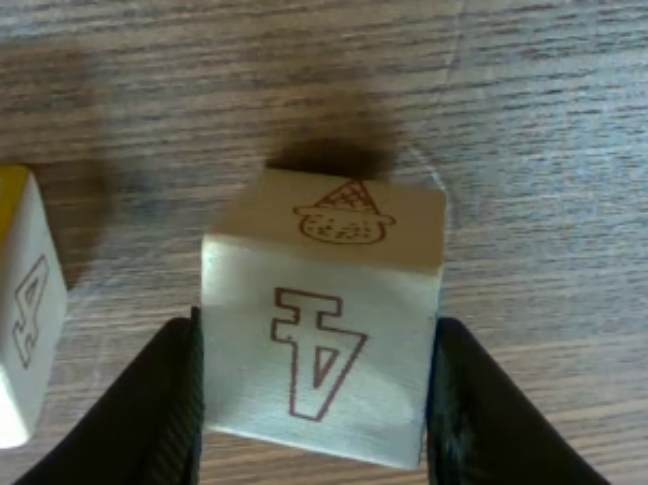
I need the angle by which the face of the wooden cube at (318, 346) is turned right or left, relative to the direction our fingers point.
11° left.
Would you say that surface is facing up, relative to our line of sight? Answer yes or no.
No.
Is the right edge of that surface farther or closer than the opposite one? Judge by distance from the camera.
Closer.
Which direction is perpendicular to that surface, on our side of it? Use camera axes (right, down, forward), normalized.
[-0.18, 0.37, -0.91]
